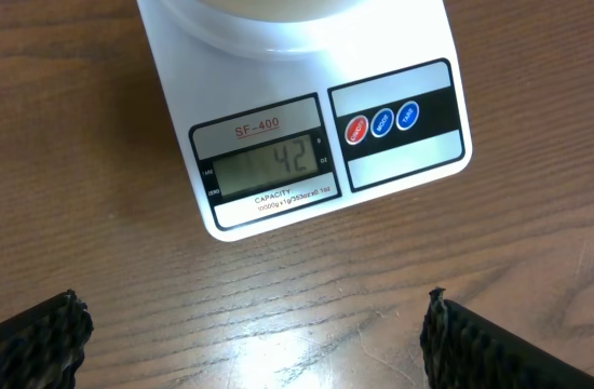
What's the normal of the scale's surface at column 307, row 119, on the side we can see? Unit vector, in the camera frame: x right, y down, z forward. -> x=0.23, y=0.11, z=-0.97
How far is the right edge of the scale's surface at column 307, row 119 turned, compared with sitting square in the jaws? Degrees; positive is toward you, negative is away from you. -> -7
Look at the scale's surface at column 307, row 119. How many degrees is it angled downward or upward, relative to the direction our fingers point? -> 20 degrees up
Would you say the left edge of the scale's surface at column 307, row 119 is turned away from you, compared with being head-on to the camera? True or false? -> False
